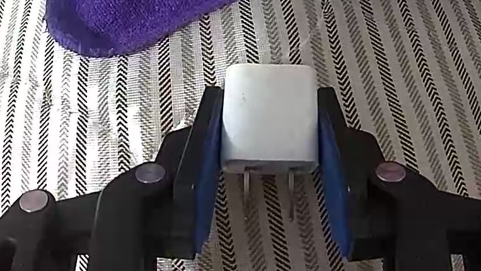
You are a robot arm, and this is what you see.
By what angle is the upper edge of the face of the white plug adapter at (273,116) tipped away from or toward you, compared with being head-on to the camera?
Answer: away by 9 deg
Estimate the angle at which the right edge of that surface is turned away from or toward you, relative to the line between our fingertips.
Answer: 0 deg
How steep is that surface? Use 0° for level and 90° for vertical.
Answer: 9 deg
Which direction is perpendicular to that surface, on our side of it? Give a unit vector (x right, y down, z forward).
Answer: (-0.06, -0.10, -0.99)
